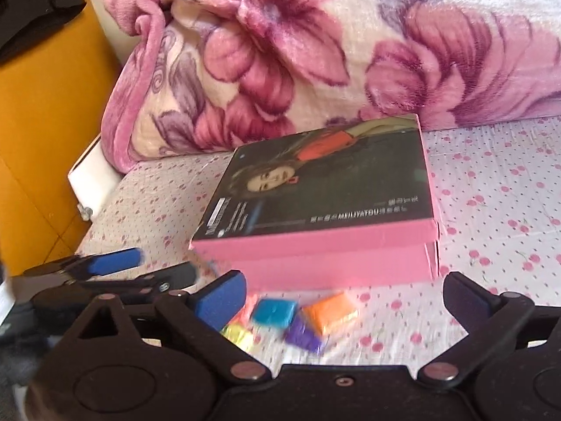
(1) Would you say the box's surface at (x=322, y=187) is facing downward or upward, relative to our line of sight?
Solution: upward
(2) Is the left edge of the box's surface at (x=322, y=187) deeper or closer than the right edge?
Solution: deeper
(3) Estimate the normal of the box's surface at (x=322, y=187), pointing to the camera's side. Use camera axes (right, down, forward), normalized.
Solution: x=-0.37, y=-0.70, z=-0.62
